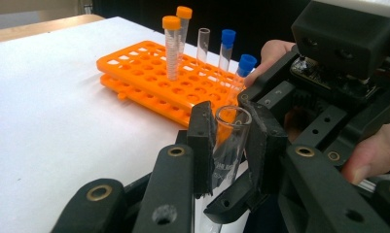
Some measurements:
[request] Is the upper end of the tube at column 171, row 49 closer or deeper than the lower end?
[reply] closer
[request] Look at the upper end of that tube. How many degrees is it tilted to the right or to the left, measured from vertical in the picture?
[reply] 1 deg left
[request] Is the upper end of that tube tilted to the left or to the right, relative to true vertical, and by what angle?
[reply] 6 deg left
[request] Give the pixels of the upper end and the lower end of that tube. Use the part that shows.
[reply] column 171, row 16 and column 172, row 80
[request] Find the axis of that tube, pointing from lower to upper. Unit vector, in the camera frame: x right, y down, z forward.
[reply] [0.05, -0.74, -0.67]
